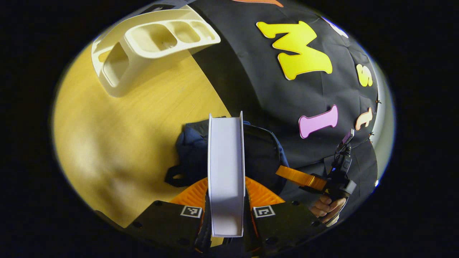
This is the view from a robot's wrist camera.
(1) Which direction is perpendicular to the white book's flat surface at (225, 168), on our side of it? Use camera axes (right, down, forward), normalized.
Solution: x=0.02, y=-0.42, z=-0.91
